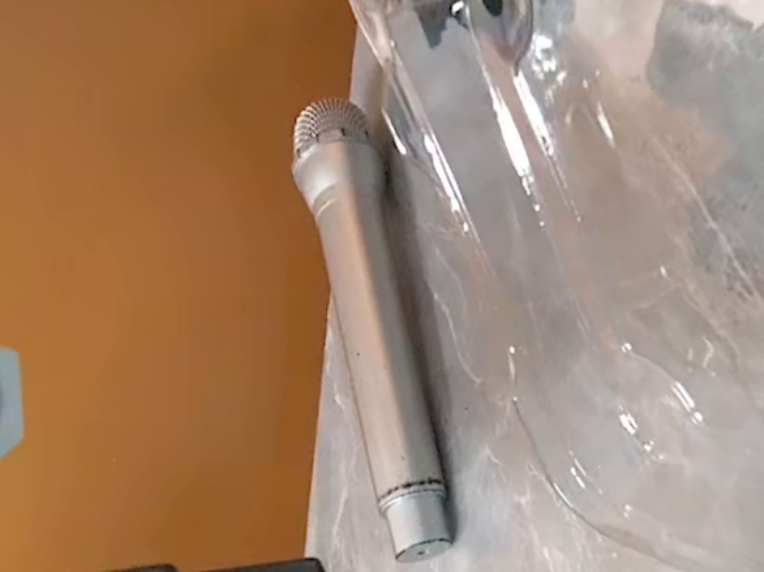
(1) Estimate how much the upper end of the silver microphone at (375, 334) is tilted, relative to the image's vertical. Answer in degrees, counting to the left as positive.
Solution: 12
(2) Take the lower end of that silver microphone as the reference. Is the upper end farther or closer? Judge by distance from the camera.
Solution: Farther
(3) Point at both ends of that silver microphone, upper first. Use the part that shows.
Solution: (326, 100) and (423, 558)
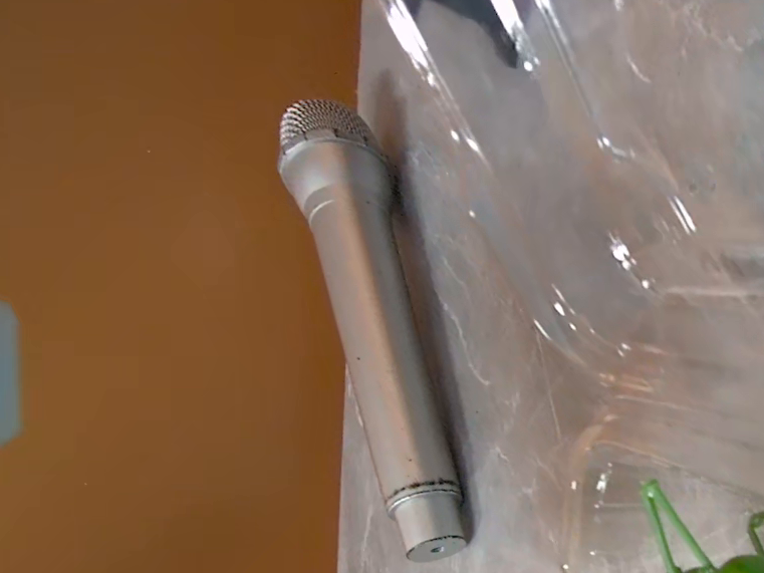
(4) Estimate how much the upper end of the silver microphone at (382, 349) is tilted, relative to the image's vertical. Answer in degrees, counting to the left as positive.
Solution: 14
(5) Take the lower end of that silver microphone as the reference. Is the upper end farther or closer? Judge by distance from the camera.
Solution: Farther
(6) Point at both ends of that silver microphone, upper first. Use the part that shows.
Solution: (320, 99) and (435, 559)
